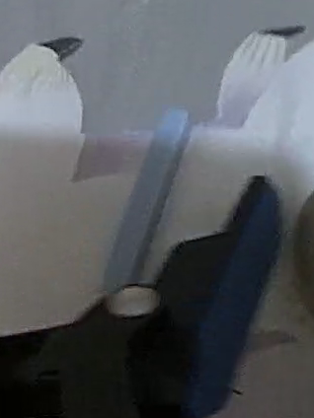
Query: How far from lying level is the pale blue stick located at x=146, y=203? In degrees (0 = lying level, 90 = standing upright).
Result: 0 degrees.
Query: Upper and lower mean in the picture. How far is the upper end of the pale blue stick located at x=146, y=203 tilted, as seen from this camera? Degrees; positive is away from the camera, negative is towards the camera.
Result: 11
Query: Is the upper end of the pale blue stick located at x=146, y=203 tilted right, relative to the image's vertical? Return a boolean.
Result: True
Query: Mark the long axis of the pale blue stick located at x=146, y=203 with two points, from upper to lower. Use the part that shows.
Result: x=181, y=109 and x=115, y=297
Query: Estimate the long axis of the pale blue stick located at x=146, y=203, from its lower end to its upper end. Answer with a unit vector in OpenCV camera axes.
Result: [0.35, -0.92, 0.19]
